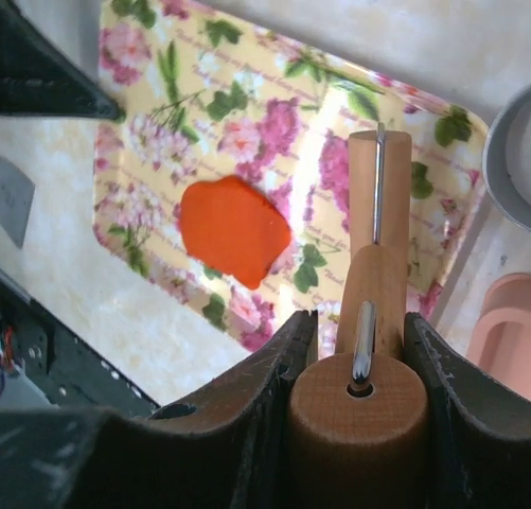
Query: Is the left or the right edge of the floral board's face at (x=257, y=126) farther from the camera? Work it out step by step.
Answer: Normal (right, down, forward): (-0.63, 0.23, -0.74)
Result: The left edge.
